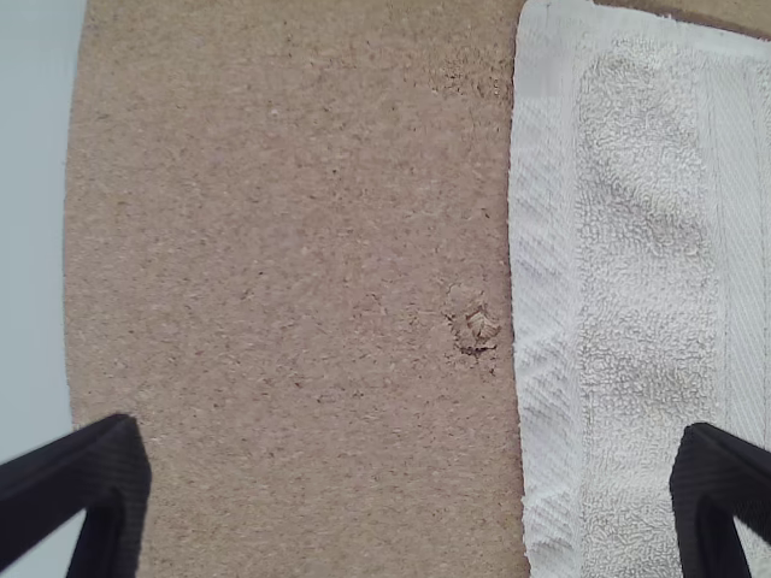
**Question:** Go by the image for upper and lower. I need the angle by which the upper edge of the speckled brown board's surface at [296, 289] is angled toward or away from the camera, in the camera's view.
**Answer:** Toward by 2°.

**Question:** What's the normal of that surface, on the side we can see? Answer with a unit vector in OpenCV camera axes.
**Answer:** [0.01, 0.03, -1.00]

